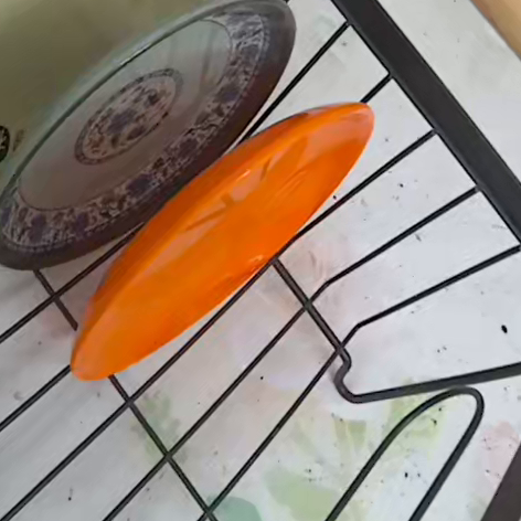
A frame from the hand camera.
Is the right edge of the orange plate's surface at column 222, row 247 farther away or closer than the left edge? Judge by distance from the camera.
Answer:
farther away
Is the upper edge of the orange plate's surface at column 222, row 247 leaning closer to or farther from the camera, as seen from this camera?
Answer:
closer
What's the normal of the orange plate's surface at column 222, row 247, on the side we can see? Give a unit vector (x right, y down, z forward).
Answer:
(0.63, 0.73, -0.27)
